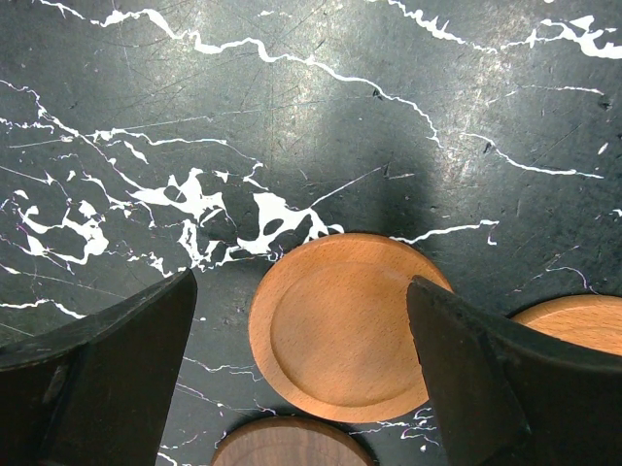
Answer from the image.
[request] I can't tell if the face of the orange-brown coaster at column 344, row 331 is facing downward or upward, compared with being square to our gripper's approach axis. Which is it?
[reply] up
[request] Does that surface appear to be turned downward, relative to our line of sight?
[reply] yep
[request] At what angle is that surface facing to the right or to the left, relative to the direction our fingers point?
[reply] 6 degrees left
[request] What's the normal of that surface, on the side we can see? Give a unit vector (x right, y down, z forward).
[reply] [-0.08, 0.27, -0.96]
